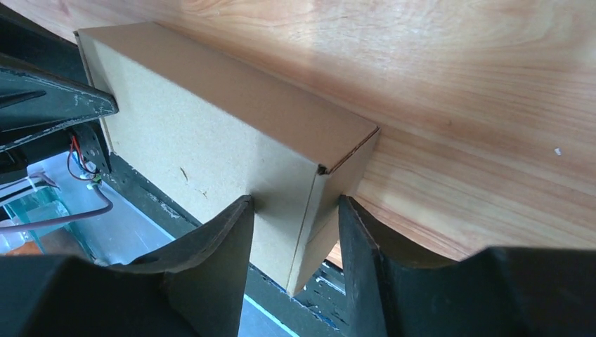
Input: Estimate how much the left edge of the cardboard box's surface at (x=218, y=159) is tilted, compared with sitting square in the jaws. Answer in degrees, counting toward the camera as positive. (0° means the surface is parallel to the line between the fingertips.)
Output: -35
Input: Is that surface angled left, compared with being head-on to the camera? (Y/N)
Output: Y
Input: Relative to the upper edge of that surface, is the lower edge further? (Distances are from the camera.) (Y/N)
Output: Y
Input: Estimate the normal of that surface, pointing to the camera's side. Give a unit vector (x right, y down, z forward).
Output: (-0.57, 0.42, -0.70)
